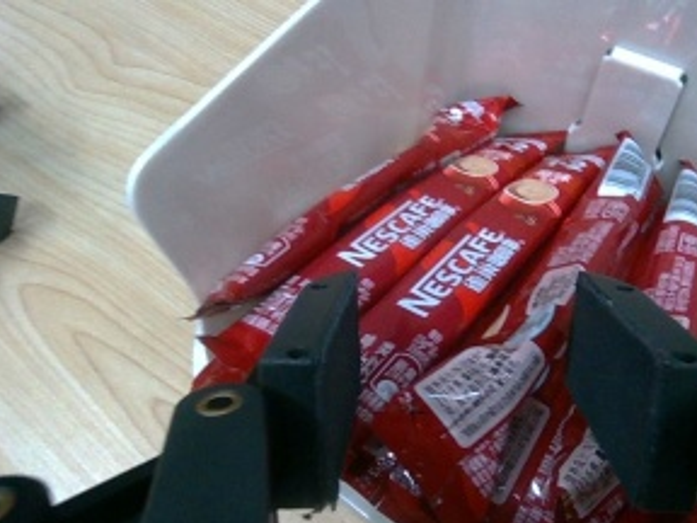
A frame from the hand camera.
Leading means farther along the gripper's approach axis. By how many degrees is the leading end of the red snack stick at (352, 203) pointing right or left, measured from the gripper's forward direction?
right by 36°

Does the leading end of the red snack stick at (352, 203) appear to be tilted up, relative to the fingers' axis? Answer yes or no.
yes

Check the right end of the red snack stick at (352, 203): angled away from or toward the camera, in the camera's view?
away

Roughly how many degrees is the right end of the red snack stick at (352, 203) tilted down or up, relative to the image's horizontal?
up by 36°

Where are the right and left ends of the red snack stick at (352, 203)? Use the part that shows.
(507, 90) and (197, 316)

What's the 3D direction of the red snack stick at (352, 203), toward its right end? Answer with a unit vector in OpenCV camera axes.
x=0.62, y=-0.52, z=0.58

